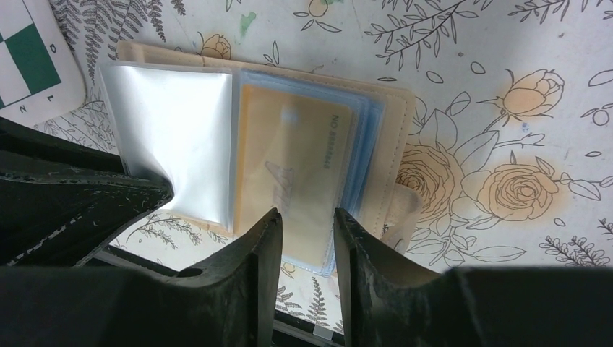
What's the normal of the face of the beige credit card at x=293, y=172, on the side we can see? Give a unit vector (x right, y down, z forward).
[-0.32, 0.34, -0.88]
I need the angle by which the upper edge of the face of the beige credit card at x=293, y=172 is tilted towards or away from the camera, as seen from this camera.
21 degrees towards.
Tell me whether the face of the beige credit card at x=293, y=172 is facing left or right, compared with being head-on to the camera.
Left.
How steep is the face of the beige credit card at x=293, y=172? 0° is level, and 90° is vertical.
3 degrees.
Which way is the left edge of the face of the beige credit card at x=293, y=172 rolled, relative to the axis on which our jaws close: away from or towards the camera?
Away.
